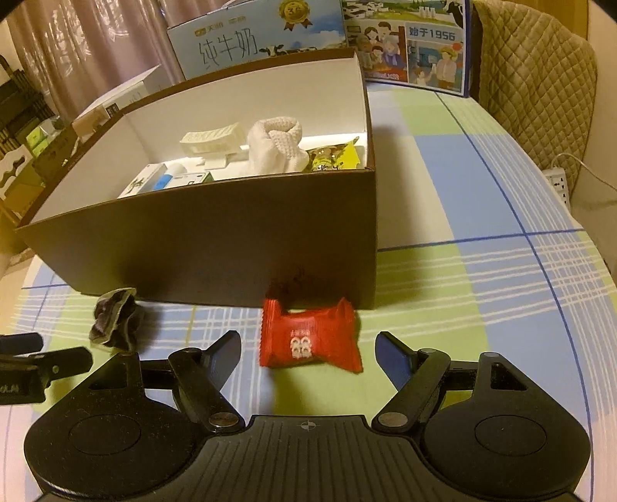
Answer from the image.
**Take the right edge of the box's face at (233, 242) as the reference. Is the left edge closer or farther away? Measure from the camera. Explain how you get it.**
Normal (right, down, forward): [-0.11, 0.79, -0.60]
Result: farther away

